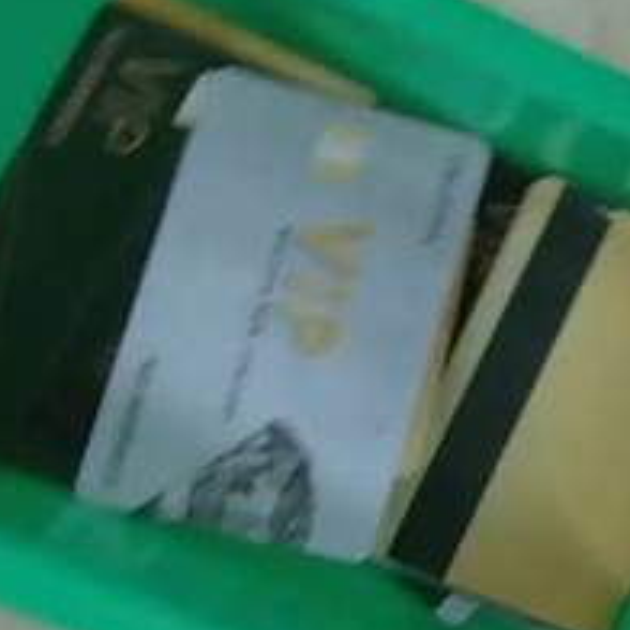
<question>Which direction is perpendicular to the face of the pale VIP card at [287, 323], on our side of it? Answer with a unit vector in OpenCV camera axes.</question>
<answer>[-0.19, -0.08, -0.98]</answer>
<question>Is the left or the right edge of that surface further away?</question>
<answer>left</answer>
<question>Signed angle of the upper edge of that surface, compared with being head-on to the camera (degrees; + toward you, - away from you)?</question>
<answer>-4</answer>
